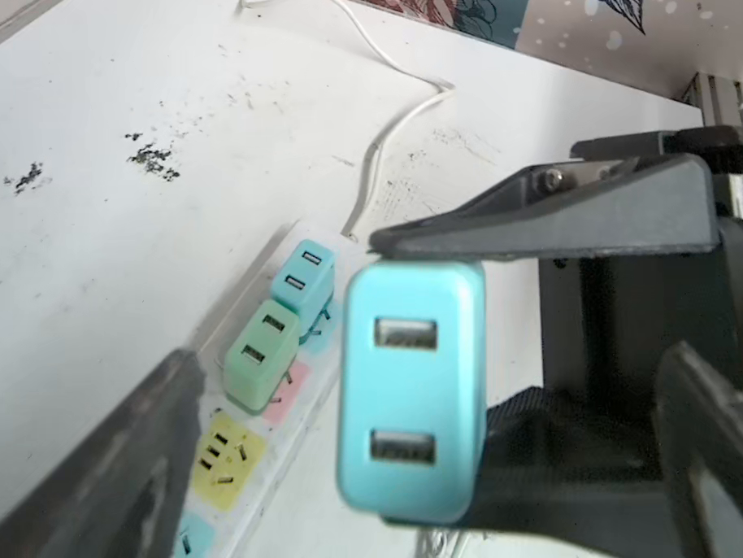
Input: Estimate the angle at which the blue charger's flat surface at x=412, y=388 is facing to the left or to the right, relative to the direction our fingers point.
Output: to the left by 7 deg
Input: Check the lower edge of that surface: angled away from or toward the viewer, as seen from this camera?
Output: away from the viewer
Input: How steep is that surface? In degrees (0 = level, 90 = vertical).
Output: 43 deg
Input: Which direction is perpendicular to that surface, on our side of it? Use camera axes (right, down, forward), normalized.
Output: [-0.18, 0.20, -0.96]
